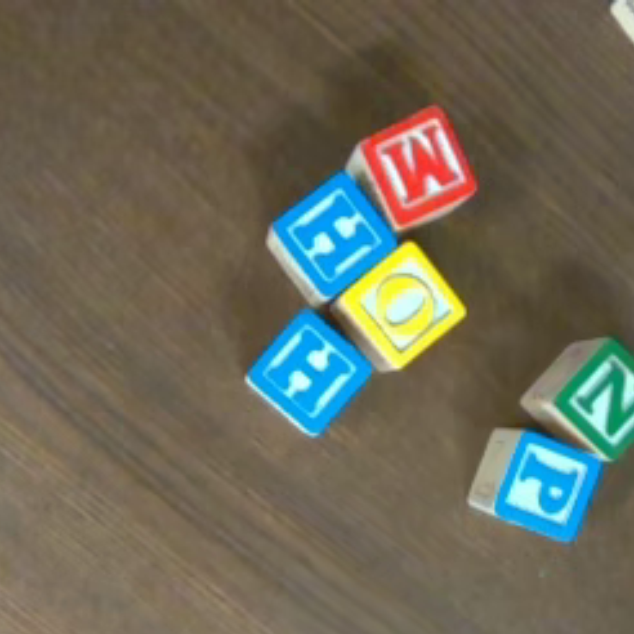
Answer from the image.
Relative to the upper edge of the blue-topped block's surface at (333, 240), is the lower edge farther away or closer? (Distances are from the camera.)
closer

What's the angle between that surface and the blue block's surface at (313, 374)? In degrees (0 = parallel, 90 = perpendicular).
1°

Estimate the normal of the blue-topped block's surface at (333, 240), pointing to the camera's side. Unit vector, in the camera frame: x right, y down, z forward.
[0.09, -0.10, -0.99]

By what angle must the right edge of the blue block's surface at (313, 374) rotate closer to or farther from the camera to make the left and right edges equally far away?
turn it 6° closer to the camera

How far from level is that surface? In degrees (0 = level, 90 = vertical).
1°

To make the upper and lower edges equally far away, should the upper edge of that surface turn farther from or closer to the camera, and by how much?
turn it 1° closer to the camera

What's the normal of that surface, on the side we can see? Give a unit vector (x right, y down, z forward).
[0.10, -0.09, -0.99]

